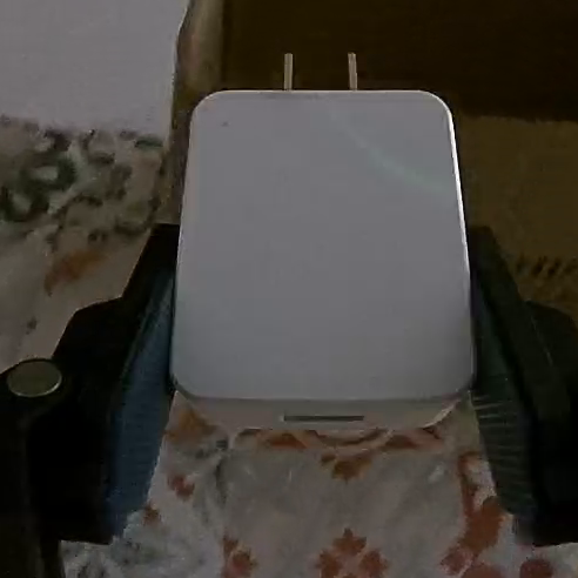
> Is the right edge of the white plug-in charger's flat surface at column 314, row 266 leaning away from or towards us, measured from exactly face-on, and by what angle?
towards us by 1 degree
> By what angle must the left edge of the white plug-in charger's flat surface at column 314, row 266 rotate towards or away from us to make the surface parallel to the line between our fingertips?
turn it towards us by 2 degrees
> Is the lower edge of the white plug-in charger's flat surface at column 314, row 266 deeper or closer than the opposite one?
closer
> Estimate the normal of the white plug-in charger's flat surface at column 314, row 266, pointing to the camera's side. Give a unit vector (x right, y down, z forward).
[-0.05, -0.33, -0.94]
